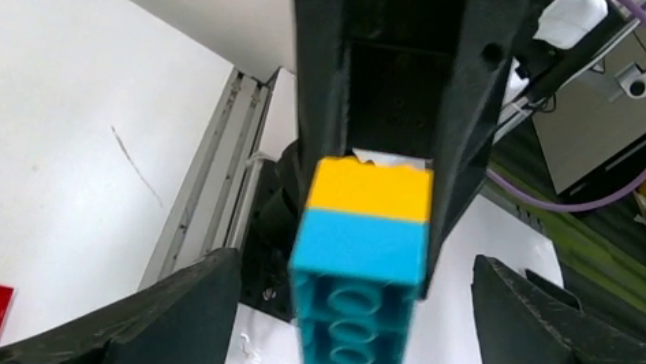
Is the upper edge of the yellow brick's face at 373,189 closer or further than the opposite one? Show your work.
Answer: Normal (right, down, forward): [-0.01, -0.69, -0.72]
Result: further
